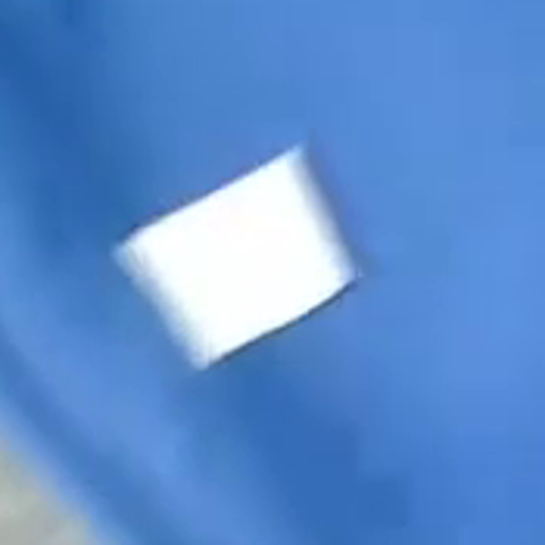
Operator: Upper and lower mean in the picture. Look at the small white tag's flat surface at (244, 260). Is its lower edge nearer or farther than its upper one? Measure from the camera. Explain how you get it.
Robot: Normal (right, down, forward): (-0.14, 0.21, -0.97)
Result: farther
